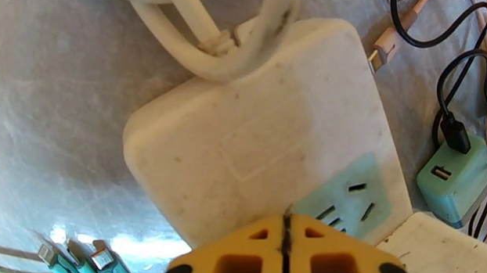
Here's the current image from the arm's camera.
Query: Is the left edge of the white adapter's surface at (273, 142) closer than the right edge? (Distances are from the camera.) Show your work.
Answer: Normal (right, down, forward): x=0.29, y=0.30, z=-0.91
Result: Yes
